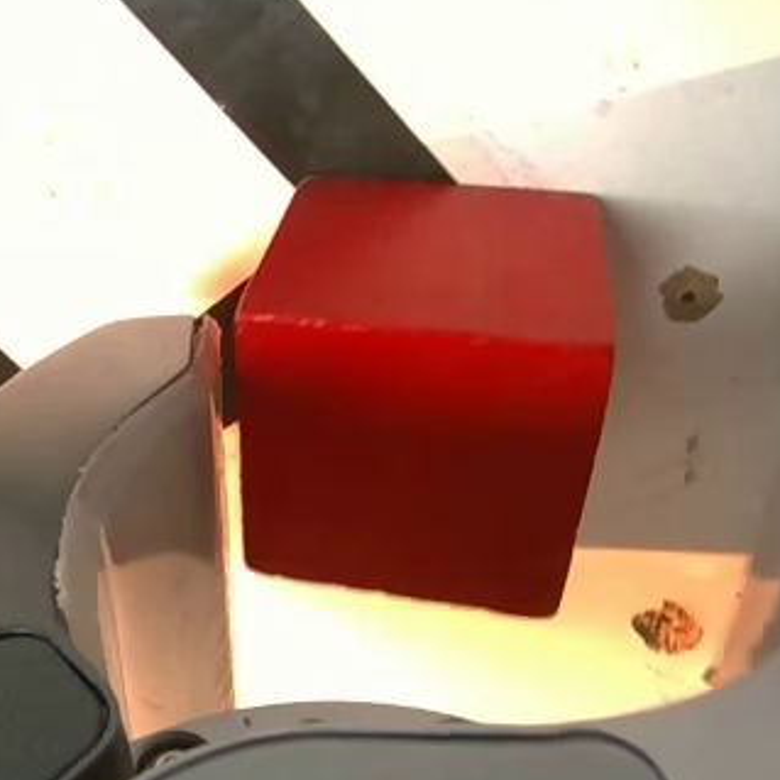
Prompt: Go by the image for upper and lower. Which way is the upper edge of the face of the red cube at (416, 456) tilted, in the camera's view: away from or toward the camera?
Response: toward

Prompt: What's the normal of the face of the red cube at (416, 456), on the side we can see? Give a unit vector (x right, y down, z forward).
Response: (-0.14, 0.49, -0.86)

